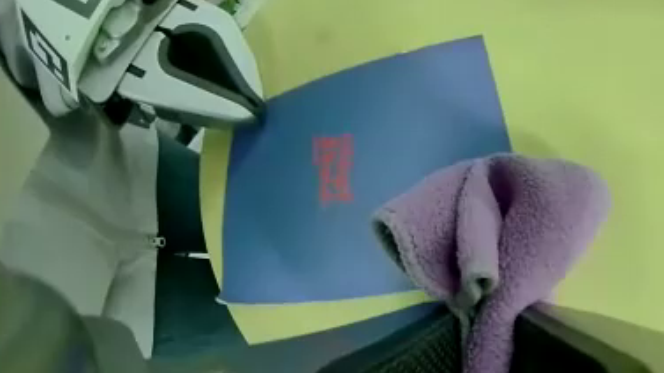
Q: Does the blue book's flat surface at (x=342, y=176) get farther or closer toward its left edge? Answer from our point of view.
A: farther
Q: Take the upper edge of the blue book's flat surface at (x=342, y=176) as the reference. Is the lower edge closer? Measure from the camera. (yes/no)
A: yes
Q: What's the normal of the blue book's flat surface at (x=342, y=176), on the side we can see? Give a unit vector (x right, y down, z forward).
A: [-0.58, -0.23, -0.78]
